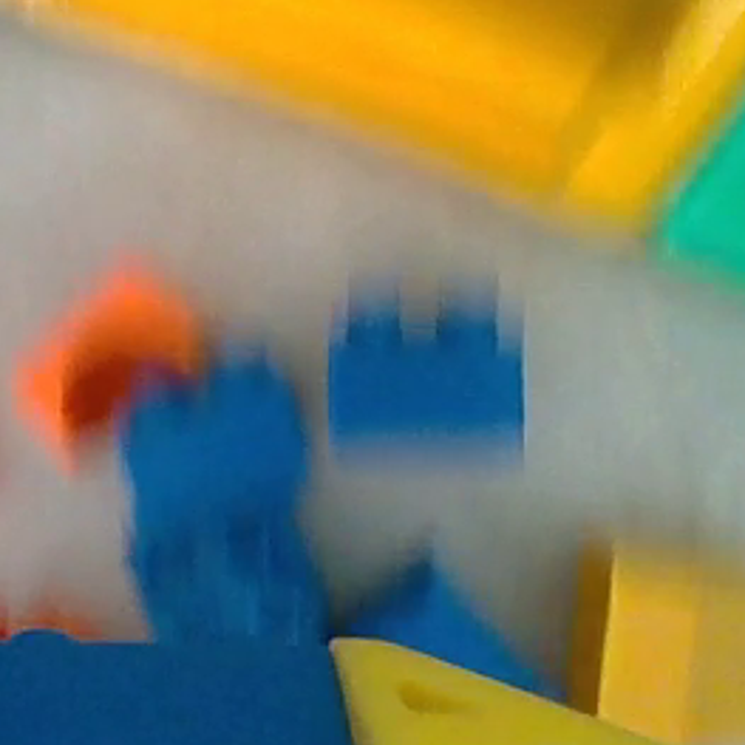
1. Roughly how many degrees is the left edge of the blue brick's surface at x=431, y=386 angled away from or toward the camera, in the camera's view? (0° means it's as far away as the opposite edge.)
Toward by 3 deg.
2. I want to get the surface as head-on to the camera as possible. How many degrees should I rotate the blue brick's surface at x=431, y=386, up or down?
Turn it up by 3 deg.
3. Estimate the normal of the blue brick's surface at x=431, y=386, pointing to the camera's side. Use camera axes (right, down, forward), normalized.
[0.00, 0.04, -1.00]
